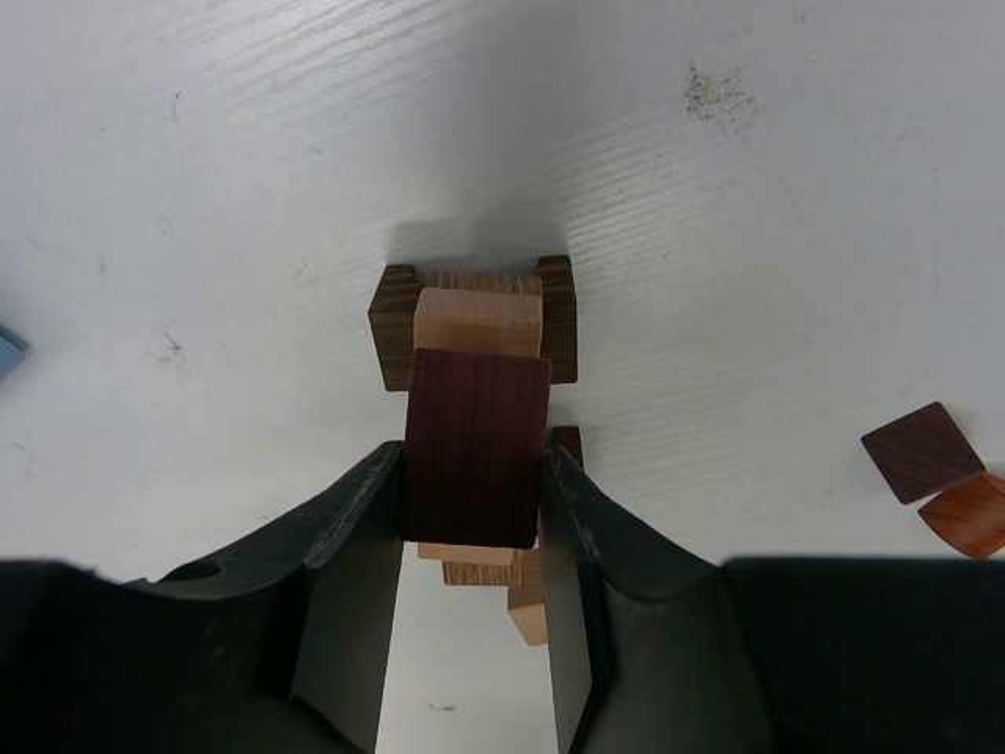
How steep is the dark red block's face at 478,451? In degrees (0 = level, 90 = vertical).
41°
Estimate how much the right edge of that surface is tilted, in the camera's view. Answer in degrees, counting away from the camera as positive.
0
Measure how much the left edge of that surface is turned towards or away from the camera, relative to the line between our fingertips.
2° towards the camera
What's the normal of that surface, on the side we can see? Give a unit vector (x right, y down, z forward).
x=0.04, y=-0.10, z=-0.99
